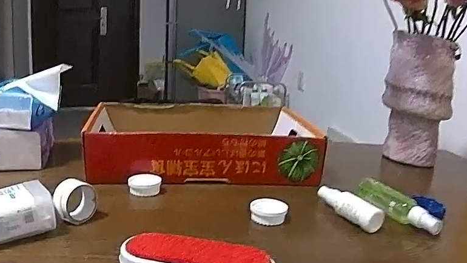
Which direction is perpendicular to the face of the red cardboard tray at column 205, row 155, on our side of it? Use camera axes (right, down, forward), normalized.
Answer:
x=0.17, y=0.27, z=-0.95
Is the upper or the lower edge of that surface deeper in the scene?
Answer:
The lower edge
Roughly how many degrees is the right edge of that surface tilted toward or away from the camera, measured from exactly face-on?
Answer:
Away from the camera by 7°
